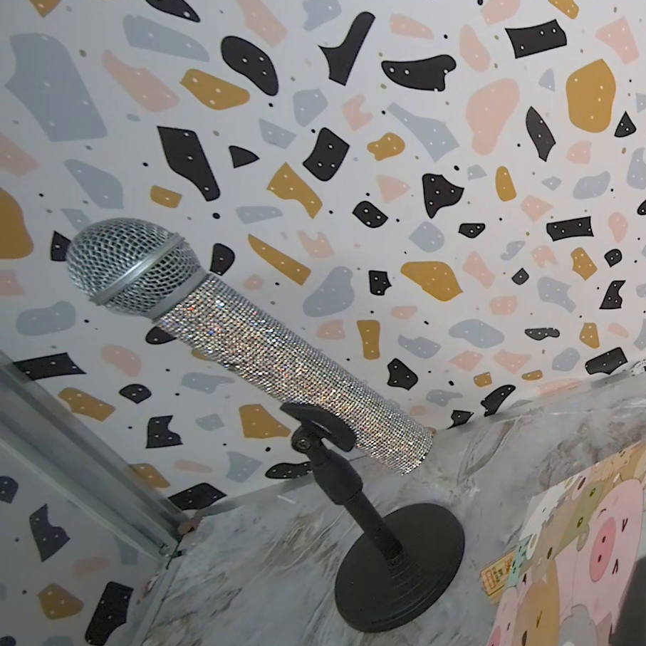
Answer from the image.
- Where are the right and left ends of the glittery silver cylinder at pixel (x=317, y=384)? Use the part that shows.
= (x=427, y=453) and (x=180, y=298)
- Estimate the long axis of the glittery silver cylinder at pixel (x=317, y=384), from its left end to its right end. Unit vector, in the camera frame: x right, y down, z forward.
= [0.75, 0.63, 0.20]
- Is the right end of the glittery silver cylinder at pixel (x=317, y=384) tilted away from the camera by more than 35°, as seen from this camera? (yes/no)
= No.
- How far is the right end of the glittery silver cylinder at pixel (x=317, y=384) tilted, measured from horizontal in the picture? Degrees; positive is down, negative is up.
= 32
